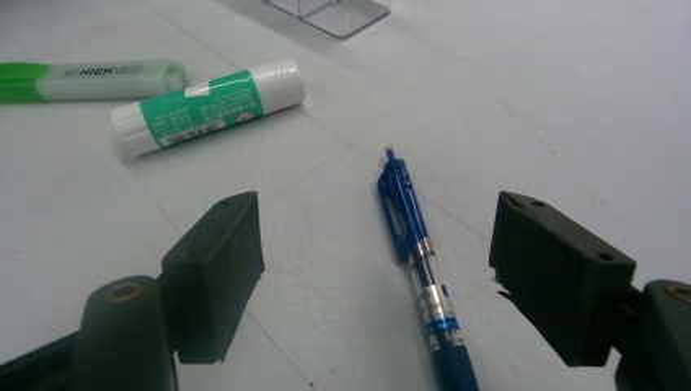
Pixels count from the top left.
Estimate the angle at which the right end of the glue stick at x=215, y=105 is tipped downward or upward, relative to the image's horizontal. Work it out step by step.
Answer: Ends: right x=301, y=77; left x=118, y=137
Result: 18 deg upward
